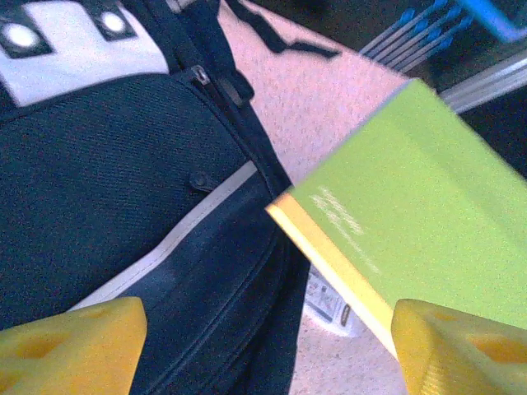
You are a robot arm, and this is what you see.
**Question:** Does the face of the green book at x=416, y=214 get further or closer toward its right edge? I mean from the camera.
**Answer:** Further

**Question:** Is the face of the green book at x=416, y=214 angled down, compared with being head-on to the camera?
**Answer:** No

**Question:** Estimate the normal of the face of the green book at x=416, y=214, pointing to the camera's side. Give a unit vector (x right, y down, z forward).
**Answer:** x=0.35, y=-0.33, z=-0.88

